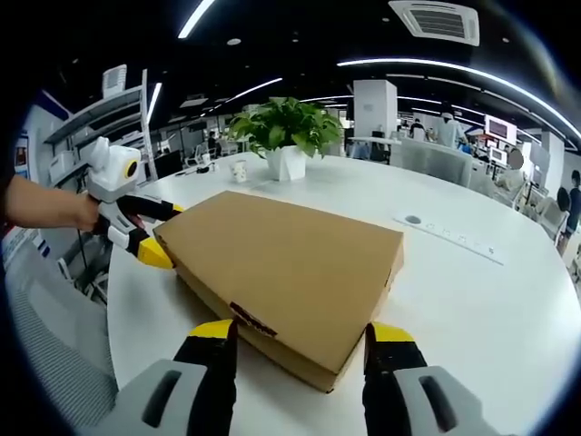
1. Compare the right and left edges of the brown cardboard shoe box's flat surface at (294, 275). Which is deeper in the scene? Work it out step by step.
Normal (right, down, forward): (-0.11, -0.88, -0.46)
Result: left
